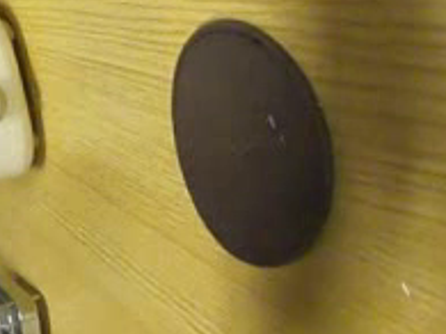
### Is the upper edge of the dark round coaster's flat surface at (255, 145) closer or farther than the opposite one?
closer

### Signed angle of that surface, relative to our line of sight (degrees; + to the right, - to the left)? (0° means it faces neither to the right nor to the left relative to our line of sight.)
-53

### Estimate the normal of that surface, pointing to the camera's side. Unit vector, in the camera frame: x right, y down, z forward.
x=-0.79, y=0.29, z=-0.54

